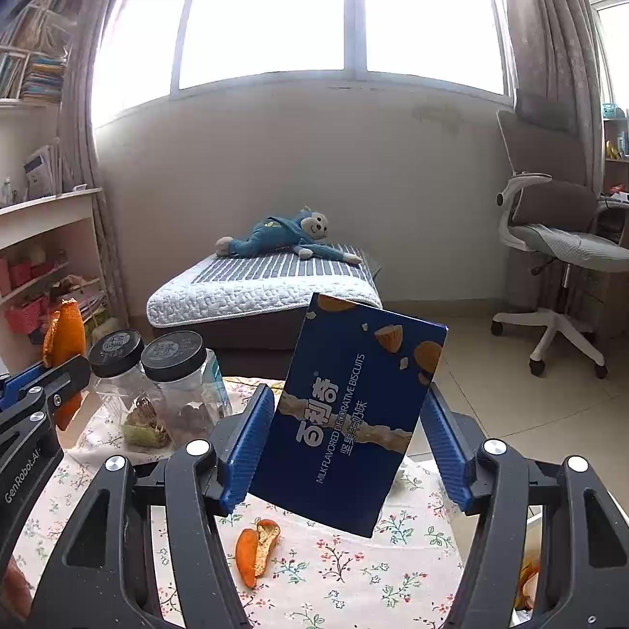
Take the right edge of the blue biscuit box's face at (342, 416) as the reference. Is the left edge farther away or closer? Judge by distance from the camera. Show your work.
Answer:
Normal (right, down, forward): [-0.23, -0.23, -0.94]
Result: Farther away.
